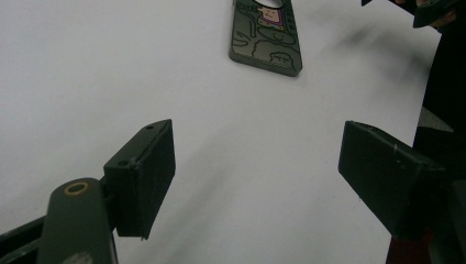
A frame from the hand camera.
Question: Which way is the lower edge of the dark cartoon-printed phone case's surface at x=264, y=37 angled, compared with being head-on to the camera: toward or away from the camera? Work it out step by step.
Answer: Normal (right, down, forward): [0.28, -0.53, -0.80]
Result: Toward

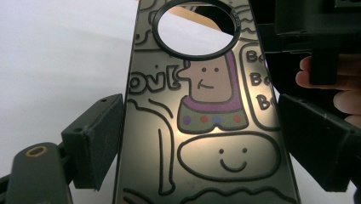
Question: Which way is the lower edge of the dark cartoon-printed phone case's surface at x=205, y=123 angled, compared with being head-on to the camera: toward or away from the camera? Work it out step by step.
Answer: Normal (right, down, forward): [0.04, -0.39, -0.92]
Result: Toward

